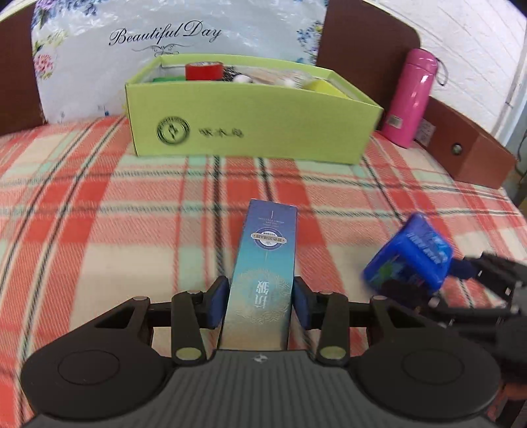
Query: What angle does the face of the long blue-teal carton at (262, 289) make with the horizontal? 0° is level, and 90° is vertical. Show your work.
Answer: Normal (right, down, forward): x=0.08, y=-0.70, z=-0.71
Up: x=0.17, y=-0.68, z=-0.71
Result: 5°.
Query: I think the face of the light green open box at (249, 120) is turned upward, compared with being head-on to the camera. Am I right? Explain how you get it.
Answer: Normal (right, down, forward): x=0.15, y=0.76, z=-0.63
Result: No.
